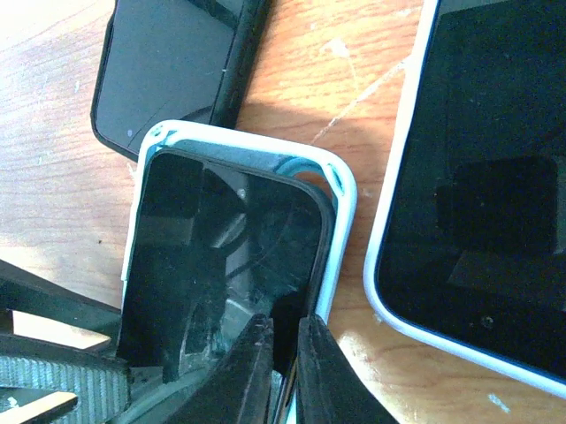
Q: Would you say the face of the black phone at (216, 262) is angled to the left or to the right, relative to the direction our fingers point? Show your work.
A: Normal (right, down, forward): (-0.46, 0.05, -0.89)
Fingers: (0.01, -0.47, 0.88)
Result: Left
